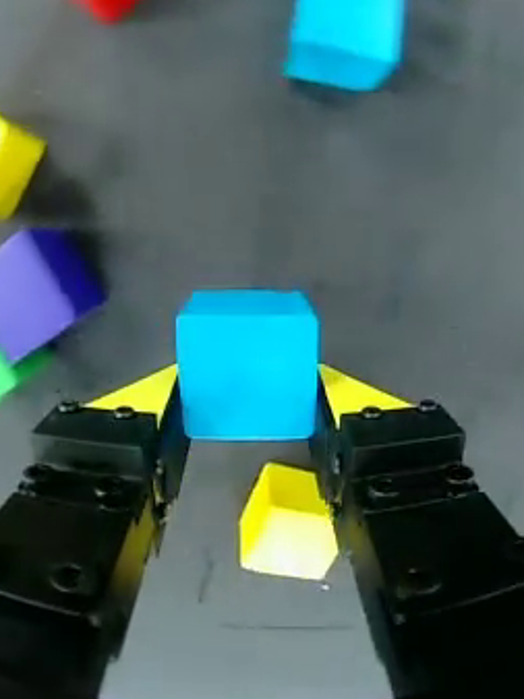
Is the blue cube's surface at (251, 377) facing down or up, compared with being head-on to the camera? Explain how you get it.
Normal (right, down, forward): [0.01, 0.33, -0.94]
Result: Down.
